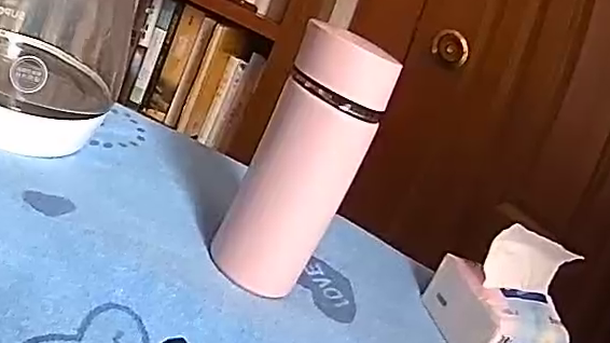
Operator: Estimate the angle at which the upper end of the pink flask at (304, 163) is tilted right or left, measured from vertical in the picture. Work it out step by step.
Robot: Ends: upper (356, 35); lower (241, 286)
Result: Right by 25 deg.
